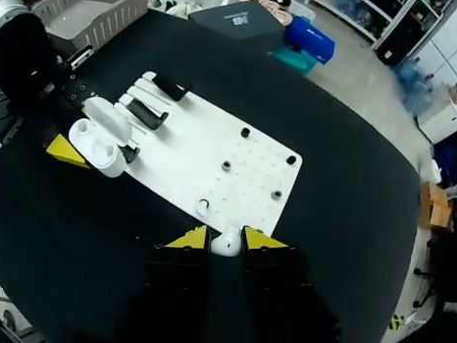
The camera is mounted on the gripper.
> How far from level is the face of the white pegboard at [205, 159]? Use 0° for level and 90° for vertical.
1 degree.
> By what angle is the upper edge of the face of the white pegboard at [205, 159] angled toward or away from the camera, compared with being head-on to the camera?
Away from the camera by 19 degrees.
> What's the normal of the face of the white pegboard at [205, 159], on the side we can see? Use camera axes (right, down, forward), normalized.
(0.18, -0.27, -0.95)
